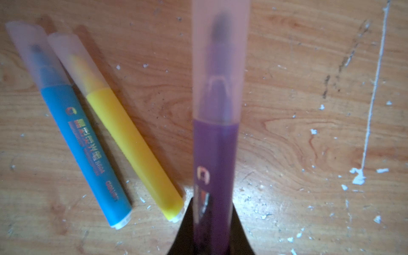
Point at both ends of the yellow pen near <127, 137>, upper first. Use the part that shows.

<58, 32> and <180, 218>

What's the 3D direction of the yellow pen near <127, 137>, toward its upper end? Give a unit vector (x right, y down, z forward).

(-0.52, -0.84, -0.15)

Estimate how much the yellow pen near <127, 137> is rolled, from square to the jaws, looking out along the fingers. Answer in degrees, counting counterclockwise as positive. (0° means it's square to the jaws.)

32

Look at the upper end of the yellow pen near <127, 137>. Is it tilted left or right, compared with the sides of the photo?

Left

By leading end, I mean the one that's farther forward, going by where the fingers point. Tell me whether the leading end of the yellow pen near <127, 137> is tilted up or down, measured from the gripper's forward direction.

Up

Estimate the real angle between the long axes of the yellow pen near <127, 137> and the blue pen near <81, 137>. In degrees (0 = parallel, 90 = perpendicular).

10°

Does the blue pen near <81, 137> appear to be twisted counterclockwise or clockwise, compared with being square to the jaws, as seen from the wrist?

Counterclockwise

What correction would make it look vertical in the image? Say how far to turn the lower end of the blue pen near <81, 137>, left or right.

Turn it left by 26°

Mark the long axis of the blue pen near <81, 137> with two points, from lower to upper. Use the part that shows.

<124, 225> and <24, 21>

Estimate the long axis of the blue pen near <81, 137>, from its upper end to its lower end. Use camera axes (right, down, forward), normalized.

(0.36, 0.92, 0.16)

